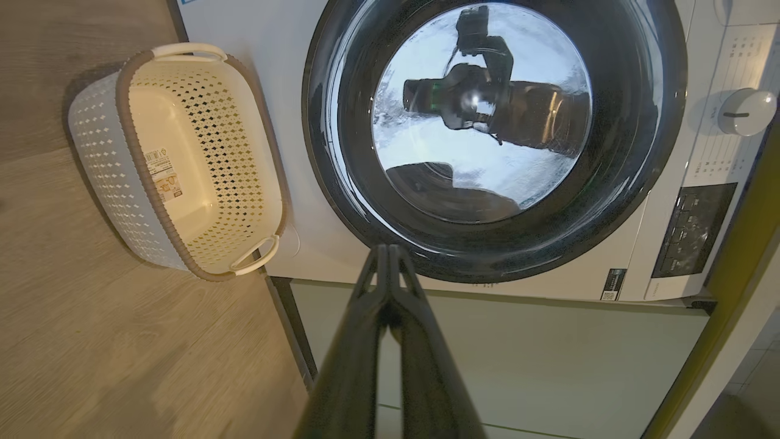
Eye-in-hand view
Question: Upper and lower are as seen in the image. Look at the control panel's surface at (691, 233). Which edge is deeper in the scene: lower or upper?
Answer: the lower edge

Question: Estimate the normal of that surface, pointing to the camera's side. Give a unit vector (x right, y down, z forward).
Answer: [-0.09, 0.44, -0.89]

